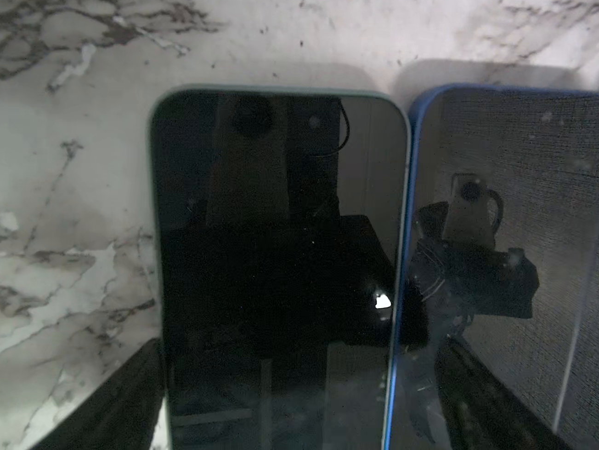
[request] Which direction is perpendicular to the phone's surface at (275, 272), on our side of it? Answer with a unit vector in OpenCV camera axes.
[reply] x=0.14, y=0.31, z=-0.94
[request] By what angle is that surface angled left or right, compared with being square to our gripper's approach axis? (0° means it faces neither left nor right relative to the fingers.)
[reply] 8 degrees right.
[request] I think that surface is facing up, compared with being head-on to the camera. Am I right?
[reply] No.
